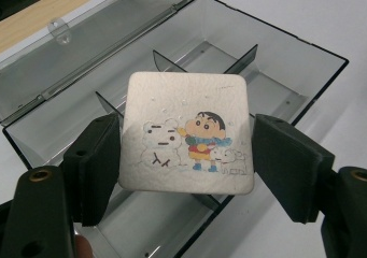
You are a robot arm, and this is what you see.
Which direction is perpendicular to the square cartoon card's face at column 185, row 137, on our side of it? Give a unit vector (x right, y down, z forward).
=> x=0.03, y=-0.36, z=-0.93
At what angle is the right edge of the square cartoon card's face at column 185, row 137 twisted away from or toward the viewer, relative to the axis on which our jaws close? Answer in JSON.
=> {"direction": "toward", "degrees": 1}
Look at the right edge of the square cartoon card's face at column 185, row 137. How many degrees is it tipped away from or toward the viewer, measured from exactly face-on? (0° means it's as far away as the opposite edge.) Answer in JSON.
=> {"direction": "away", "degrees": 3}
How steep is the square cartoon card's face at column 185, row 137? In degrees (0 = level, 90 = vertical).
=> 10 degrees.
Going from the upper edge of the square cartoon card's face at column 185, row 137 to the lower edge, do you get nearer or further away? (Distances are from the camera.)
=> Nearer.
